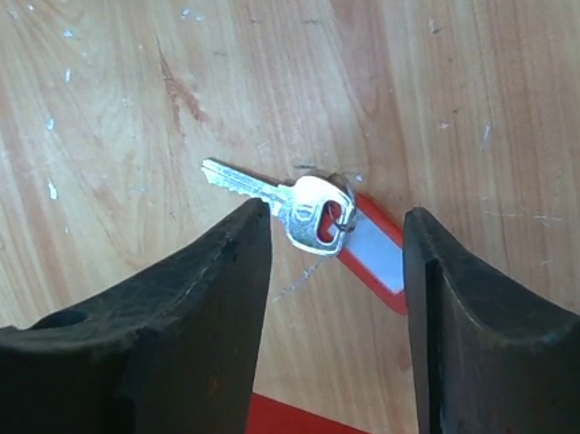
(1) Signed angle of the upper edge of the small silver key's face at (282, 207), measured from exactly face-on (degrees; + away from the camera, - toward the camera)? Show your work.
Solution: Normal (right, down, forward): x=-0.43, y=0.38, z=-0.82
Result: -24
